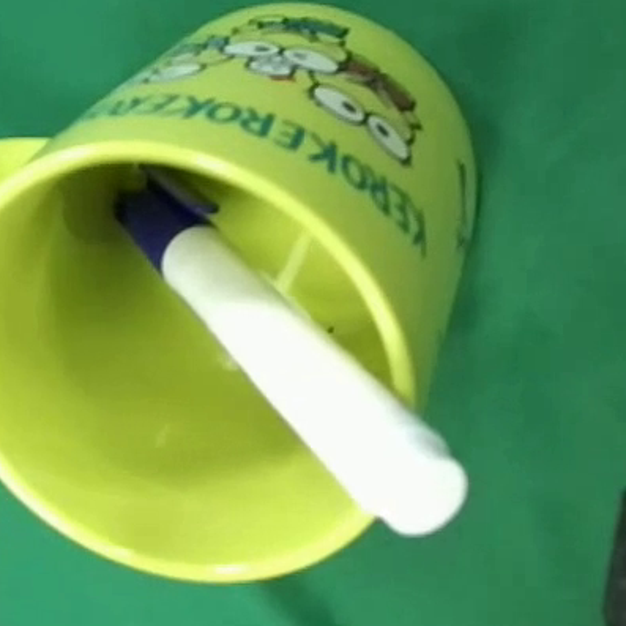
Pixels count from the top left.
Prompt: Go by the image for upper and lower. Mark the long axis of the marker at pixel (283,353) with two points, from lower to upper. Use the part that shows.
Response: (442,526) and (129,185)

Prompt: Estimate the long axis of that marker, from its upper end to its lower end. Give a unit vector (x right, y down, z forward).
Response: [0.43, 0.42, -0.80]

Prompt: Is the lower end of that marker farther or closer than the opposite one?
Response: Closer.

